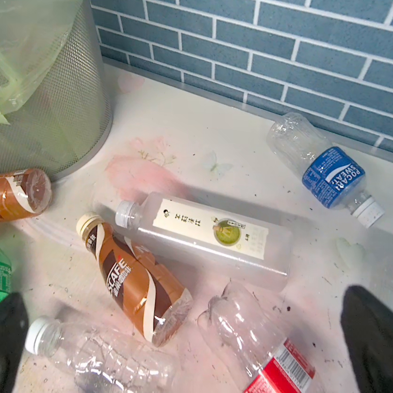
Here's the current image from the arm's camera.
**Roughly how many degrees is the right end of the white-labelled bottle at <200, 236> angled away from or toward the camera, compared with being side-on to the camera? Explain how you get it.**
Ends: right <290, 264>; left <116, 210>
Axis, left to right (right, down, forward): (0.96, 0.24, -0.14)
Result: Toward the camera by 6 degrees.

